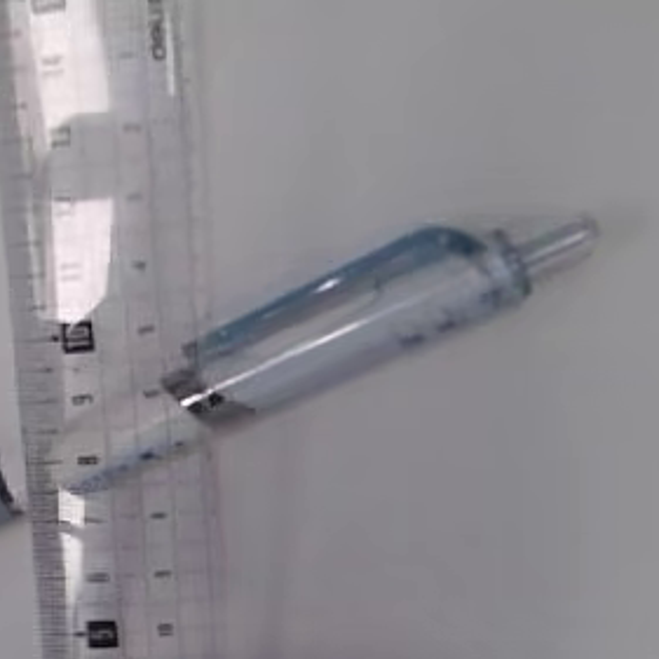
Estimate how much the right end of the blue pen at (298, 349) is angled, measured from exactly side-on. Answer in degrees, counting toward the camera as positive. -1
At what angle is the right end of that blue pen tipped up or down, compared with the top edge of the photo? 26 degrees up
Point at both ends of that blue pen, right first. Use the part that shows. (587, 207) and (53, 470)
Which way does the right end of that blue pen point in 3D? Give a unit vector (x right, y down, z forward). [0.90, -0.44, 0.04]
